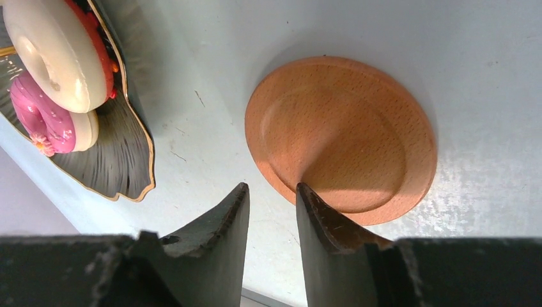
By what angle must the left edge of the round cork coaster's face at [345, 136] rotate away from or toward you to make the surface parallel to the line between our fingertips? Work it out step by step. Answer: Normal (right, down, forward): x=-0.51, y=0.52, z=-0.69
Line between the fingertips: x=1.00, y=-0.01, z=-0.02
Result: turn it 30 degrees toward me
